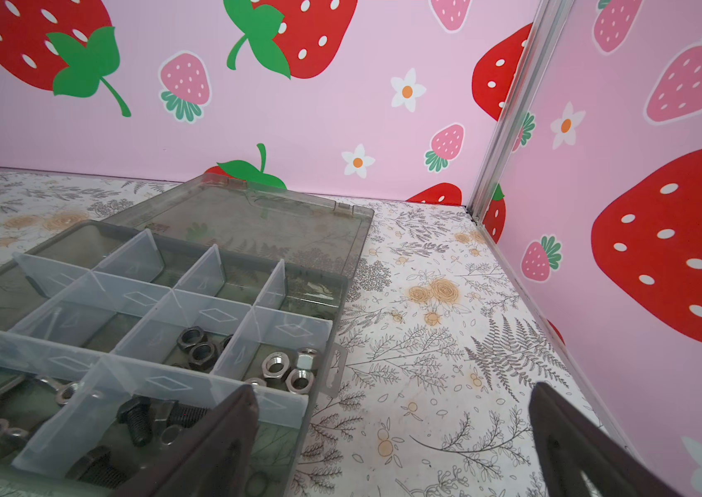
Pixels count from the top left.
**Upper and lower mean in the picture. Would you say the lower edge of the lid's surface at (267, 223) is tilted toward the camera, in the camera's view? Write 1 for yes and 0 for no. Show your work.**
Normal (right, down, forward): (0.09, -0.76, -0.65)
Result: 1

